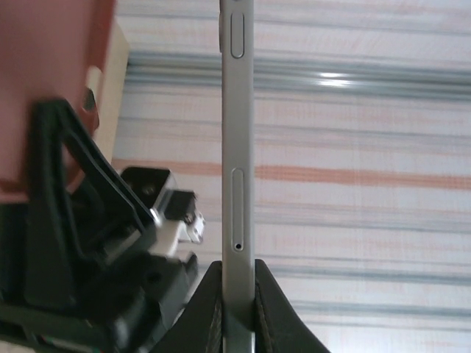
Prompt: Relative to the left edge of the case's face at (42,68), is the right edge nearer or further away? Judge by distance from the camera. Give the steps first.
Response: Normal (right, down, forward): (0.96, 0.12, -0.24)
Result: Further away

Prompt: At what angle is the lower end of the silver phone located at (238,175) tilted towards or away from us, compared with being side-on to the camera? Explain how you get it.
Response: Ends: lower (239,352); upper (237,0)
Axis, upper to lower (right, down, forward): (0.00, 1.00, -0.02)
Result: 1 degree towards

